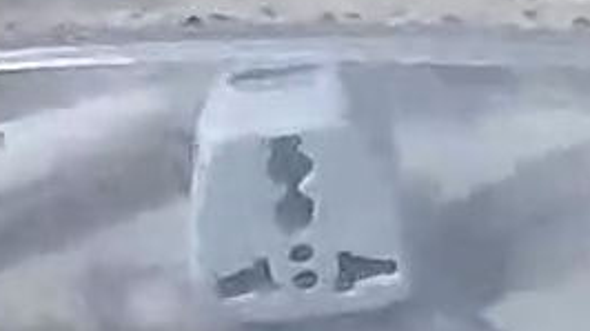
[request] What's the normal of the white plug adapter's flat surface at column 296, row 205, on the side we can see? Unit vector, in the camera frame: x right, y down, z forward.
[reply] (-0.27, 0.50, -0.82)
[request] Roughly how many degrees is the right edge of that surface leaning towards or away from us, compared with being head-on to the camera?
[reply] Towards by 18 degrees
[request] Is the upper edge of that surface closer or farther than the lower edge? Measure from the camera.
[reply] Closer
